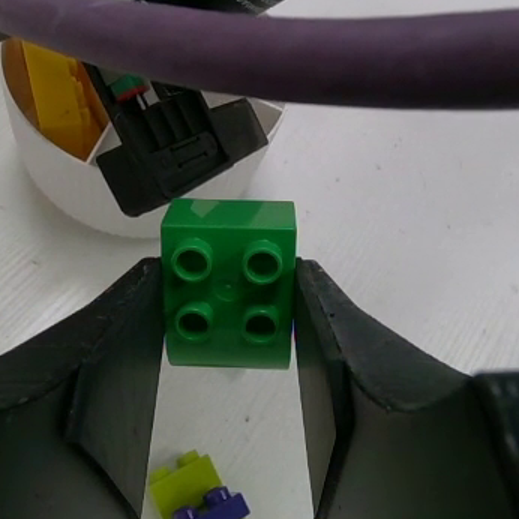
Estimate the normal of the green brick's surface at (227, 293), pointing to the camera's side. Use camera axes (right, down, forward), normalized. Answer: [0.02, 0.36, -0.93]
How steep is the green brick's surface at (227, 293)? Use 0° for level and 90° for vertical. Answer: 44 degrees
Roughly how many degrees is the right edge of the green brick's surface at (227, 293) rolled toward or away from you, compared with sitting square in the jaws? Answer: 0 degrees
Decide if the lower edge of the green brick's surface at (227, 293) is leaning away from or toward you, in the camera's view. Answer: Away
